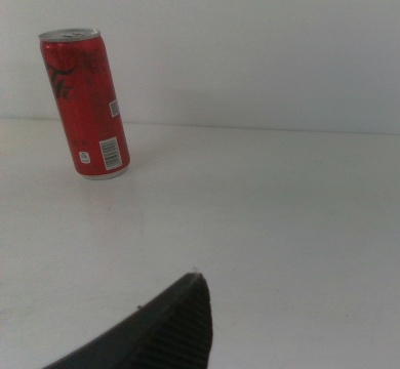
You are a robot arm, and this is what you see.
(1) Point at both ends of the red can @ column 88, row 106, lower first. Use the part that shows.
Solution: column 108, row 177 and column 67, row 29
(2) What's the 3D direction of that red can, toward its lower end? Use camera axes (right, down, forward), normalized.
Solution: [0.14, 0.86, 0.48]
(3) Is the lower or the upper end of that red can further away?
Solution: lower
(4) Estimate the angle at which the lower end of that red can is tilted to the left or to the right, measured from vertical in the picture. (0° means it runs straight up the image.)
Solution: 16° right
